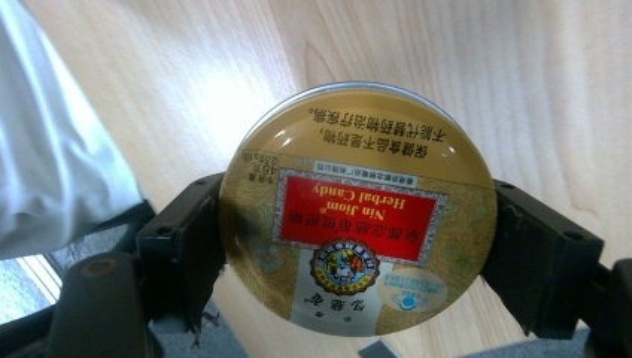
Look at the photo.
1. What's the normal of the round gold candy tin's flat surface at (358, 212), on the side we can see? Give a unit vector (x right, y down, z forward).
x=-0.06, y=0.31, z=-0.95
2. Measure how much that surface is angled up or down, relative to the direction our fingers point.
0°
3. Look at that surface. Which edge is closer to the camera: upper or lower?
the upper edge
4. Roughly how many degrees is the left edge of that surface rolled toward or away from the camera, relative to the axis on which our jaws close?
4° away from the camera
